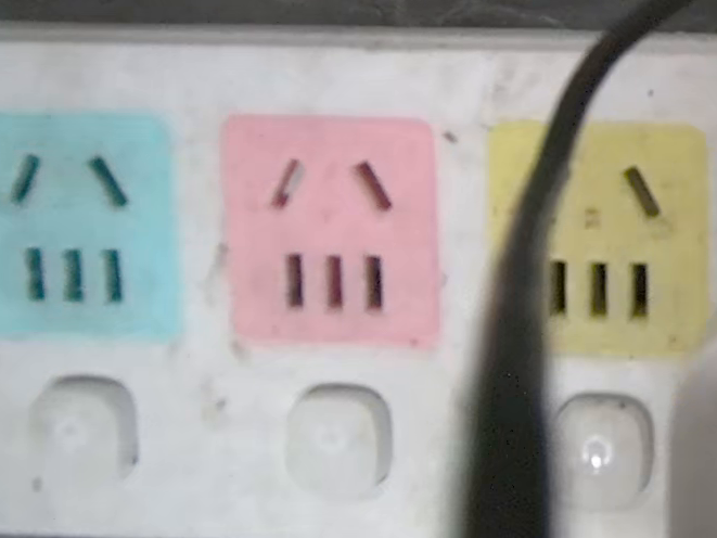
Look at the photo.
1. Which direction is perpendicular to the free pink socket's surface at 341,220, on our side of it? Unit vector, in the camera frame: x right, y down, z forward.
[-0.59, 0.25, -0.77]
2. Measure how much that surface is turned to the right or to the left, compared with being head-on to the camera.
38 deg left
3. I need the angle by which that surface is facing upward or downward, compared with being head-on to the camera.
15 deg down
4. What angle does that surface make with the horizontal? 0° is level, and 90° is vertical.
5 deg
